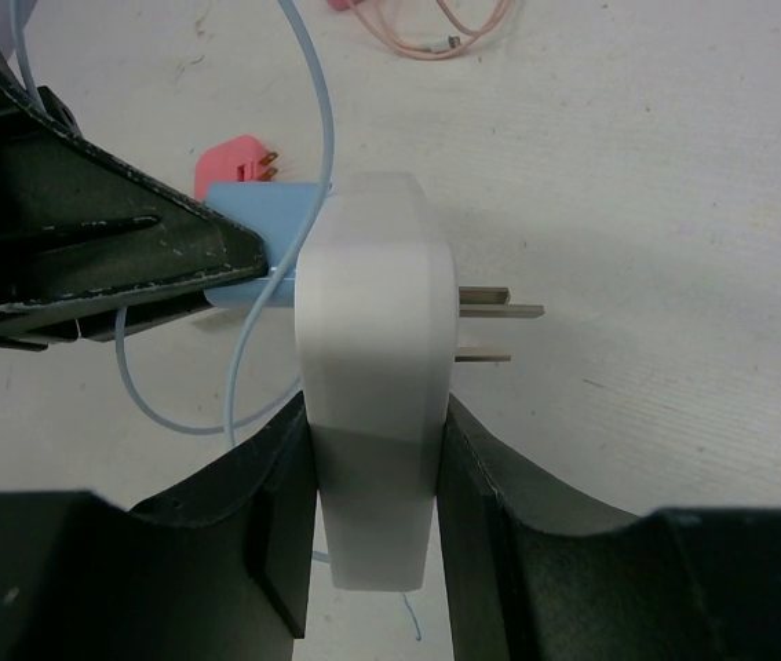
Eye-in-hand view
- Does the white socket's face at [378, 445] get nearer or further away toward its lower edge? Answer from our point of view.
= further away
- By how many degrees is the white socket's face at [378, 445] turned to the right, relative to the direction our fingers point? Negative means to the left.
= 0
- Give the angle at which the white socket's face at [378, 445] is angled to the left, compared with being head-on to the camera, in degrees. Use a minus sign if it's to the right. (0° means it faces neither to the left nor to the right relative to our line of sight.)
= 0
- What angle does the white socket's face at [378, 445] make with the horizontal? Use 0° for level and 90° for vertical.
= 58 degrees
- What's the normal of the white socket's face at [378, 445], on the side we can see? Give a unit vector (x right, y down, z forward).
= (0.01, 0.60, -0.80)
